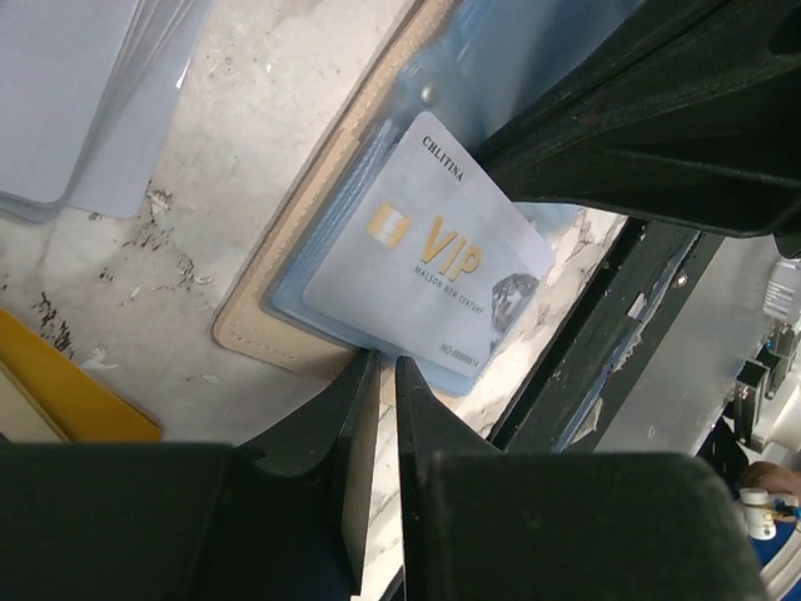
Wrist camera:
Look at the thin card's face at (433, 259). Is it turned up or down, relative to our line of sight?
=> Down
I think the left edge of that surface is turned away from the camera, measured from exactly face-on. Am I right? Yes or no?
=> No
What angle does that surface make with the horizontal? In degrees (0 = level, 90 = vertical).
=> 7 deg
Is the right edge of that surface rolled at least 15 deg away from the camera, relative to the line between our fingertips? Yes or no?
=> Yes
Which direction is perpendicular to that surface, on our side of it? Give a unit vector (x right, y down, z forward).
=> [0.54, 0.45, -0.71]
